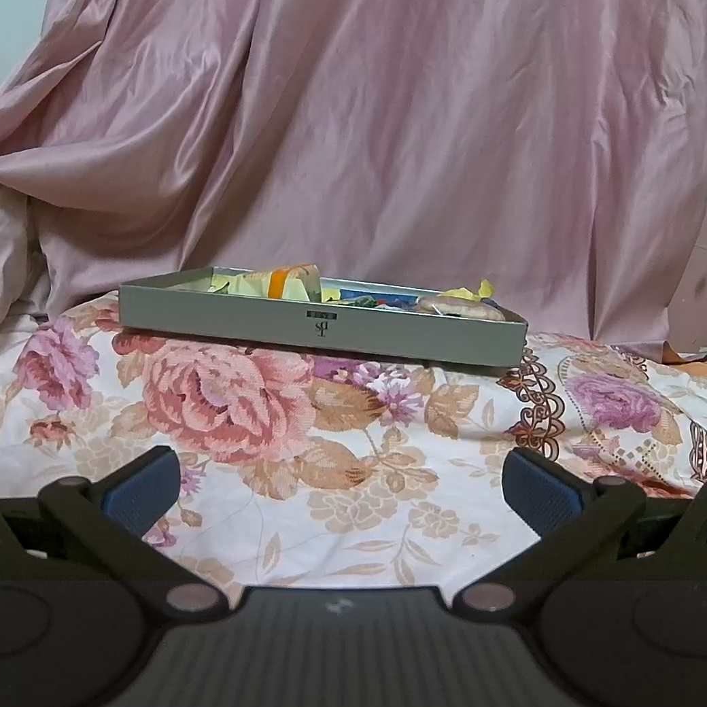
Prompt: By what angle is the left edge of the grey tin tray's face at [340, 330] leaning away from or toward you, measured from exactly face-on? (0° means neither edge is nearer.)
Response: Away from me by 6 degrees.

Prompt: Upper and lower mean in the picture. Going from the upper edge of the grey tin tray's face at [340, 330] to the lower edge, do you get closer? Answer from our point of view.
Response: No.

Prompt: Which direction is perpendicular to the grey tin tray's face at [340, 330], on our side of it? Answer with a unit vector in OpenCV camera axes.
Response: x=-0.07, y=0.36, z=-0.93

